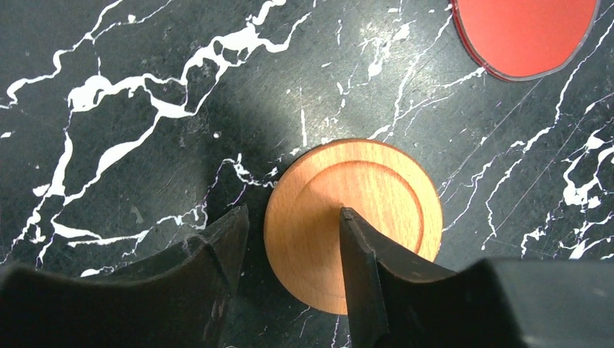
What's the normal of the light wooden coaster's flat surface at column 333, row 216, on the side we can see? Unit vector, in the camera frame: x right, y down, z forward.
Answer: x=0.09, y=0.13, z=-0.99
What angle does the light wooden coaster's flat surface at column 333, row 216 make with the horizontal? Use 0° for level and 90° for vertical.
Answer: 1°
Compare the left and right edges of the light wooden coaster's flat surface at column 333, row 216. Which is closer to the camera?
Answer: the left edge
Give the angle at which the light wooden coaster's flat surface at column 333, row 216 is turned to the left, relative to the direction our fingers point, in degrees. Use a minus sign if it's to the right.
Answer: -6
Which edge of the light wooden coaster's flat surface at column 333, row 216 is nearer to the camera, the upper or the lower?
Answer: the upper edge
